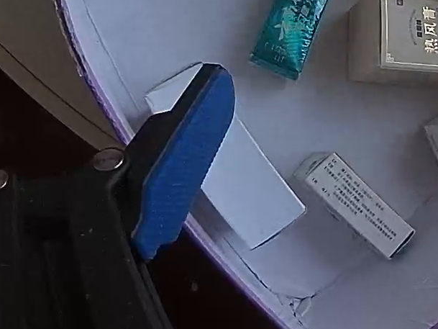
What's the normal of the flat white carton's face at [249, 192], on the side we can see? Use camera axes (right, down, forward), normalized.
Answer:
[0.10, -0.02, -1.00]
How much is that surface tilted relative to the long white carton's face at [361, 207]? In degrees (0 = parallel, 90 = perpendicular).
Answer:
4 degrees
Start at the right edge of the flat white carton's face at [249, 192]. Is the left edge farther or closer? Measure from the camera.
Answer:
closer
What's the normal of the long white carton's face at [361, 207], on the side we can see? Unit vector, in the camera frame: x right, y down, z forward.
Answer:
[0.06, 0.03, -1.00]
